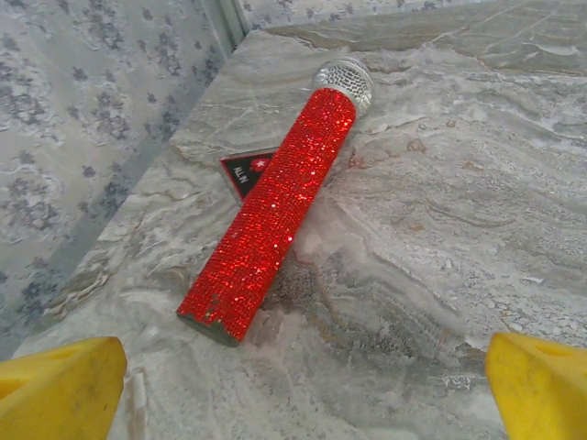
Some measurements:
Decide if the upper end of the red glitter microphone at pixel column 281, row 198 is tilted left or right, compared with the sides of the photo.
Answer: Right
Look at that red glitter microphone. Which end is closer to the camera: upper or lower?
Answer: Lower
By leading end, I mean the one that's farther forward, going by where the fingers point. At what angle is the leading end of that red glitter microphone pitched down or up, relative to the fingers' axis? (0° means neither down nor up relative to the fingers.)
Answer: 34° up
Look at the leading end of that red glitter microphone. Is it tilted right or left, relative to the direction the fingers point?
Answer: Right
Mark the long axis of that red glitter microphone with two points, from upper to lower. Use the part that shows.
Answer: column 357, row 59 and column 208, row 334
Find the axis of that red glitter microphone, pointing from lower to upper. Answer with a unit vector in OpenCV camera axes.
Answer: [0.40, -0.80, 0.45]
